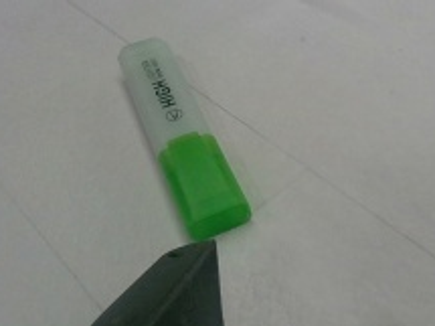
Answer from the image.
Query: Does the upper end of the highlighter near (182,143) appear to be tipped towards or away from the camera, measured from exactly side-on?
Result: away from the camera
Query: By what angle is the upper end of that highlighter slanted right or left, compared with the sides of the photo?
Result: left by 25 degrees
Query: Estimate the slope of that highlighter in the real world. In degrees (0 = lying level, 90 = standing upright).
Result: 0 degrees
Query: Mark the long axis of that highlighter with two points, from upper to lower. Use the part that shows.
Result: (135,42) and (224,230)
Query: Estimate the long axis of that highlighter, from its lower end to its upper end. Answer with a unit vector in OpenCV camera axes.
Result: (-0.31, -0.64, 0.70)
